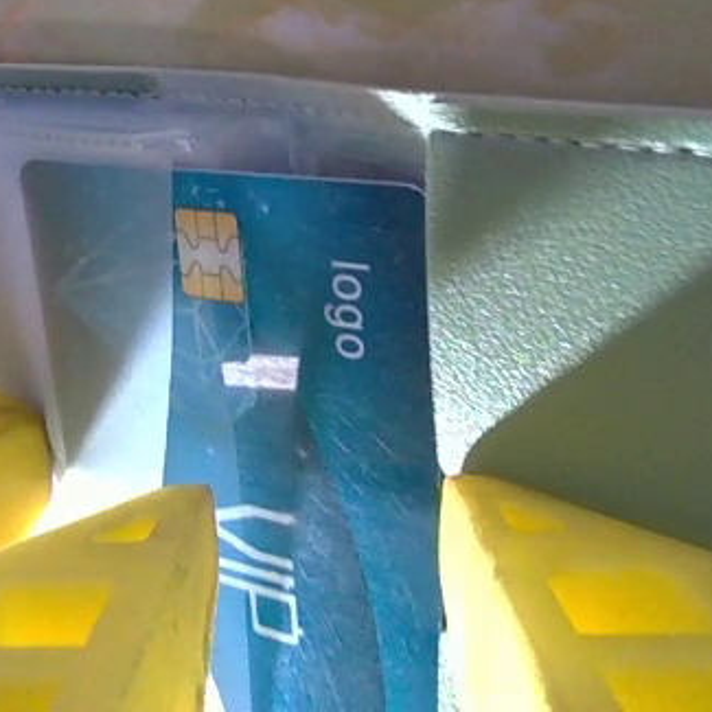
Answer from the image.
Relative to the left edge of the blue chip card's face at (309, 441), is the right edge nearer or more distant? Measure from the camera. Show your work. Normal (right, down, forward): (-0.43, 0.40, -0.81)
Result: nearer
